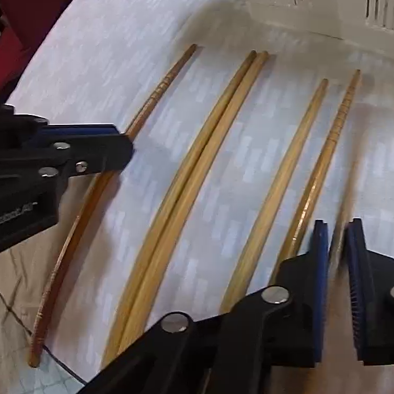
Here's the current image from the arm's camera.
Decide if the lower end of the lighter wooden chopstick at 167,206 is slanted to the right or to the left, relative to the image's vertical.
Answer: left
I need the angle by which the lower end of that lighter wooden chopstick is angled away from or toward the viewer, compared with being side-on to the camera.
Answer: 3 deg toward
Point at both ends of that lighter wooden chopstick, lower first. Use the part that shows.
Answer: 105,368 and 255,51
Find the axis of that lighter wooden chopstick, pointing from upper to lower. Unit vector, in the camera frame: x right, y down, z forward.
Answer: [-0.45, 0.89, -0.11]
